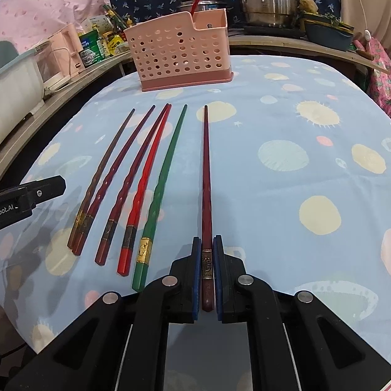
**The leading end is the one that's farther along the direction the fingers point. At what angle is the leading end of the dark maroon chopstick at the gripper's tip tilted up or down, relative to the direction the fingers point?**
37 degrees up

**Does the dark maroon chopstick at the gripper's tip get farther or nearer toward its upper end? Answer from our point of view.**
Farther

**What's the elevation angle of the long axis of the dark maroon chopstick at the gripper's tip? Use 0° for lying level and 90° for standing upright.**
2 degrees

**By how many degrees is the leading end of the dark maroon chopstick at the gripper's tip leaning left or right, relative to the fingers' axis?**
1 degree left

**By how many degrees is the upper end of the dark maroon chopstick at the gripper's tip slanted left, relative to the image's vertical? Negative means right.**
1

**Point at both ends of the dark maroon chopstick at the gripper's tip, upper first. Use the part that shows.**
column 206, row 105 and column 208, row 311

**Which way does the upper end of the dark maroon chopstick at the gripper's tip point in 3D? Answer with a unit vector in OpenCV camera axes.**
(0.03, -0.78, 0.63)

